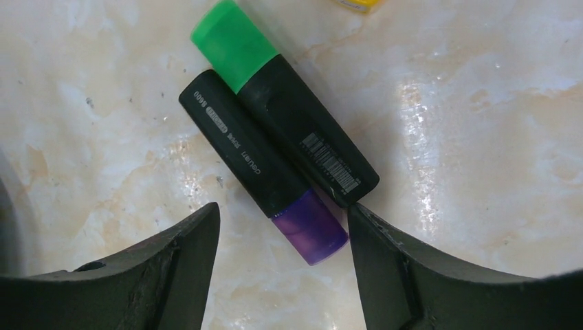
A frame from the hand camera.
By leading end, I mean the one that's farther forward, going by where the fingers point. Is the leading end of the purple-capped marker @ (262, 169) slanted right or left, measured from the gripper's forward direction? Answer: left
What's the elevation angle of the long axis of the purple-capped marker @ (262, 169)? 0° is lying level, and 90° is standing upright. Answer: 6°
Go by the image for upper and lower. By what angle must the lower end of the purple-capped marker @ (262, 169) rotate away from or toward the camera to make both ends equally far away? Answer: turn it away from the camera by 4°
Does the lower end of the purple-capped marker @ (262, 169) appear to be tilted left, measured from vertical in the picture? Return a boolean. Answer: false
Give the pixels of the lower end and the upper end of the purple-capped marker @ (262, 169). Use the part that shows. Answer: (329, 257) and (193, 79)
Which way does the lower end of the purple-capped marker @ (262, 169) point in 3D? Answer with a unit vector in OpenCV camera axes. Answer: (0.61, 0.79, -0.02)
